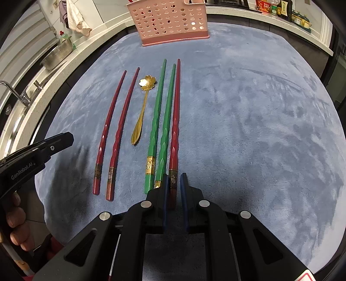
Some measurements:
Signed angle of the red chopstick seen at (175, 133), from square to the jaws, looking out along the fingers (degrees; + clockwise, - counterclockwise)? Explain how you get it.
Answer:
Ends: upper (178, 59); lower (171, 208)
Axis, lower to upper (right, down, forward): x=0.05, y=-0.89, z=0.46
Fingers: x=0.00, y=-0.22, z=0.98
Result: 3
